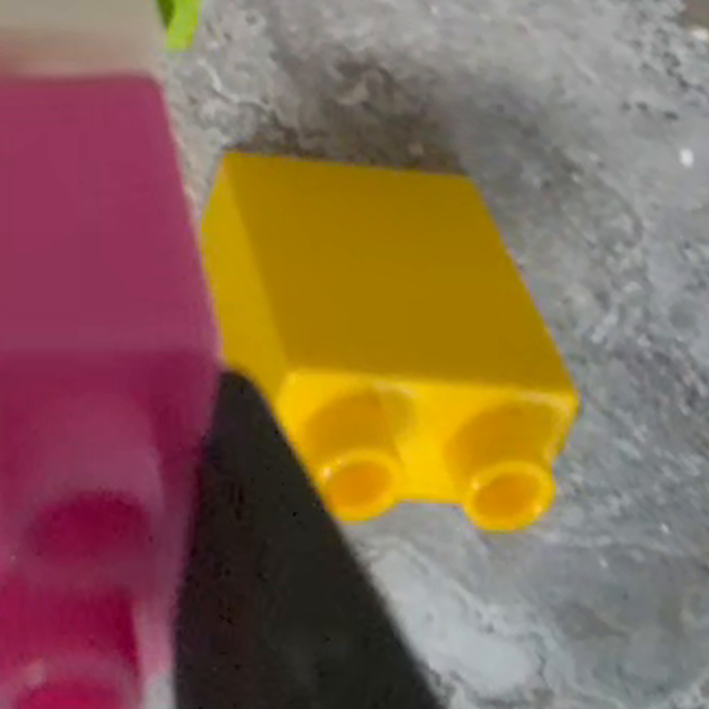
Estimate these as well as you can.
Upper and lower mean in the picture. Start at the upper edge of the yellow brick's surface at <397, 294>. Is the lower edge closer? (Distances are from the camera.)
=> yes
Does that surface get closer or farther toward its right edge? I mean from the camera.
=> farther
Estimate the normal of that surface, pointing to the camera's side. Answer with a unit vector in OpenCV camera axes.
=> x=0.33, y=-0.66, z=-0.68
